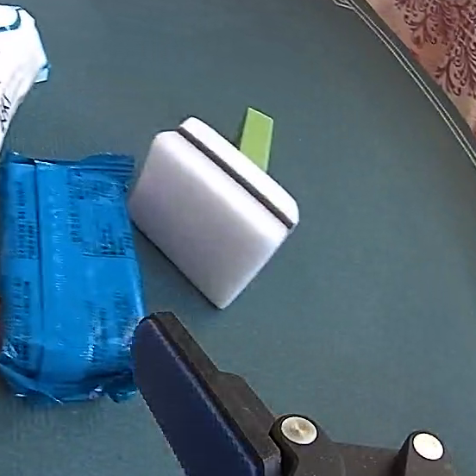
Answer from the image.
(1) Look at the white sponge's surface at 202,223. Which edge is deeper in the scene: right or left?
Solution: Left
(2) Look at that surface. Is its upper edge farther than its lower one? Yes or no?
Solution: No
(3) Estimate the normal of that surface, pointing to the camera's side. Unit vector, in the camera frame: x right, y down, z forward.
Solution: (-0.51, 0.46, -0.73)
